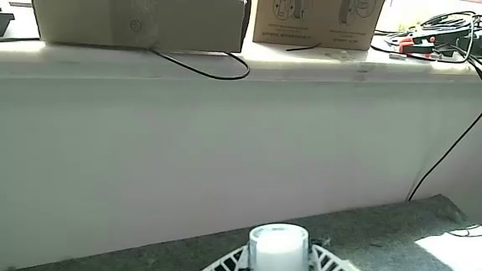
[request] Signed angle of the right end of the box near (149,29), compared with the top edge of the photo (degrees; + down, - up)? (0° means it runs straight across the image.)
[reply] 3
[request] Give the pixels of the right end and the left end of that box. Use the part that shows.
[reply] (248,34) and (36,24)
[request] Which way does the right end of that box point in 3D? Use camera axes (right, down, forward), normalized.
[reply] (0.98, -0.02, 0.17)
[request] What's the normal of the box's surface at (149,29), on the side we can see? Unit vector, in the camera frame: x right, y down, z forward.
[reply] (0.16, 0.53, -0.83)
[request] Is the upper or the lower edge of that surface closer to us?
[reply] The upper edge.
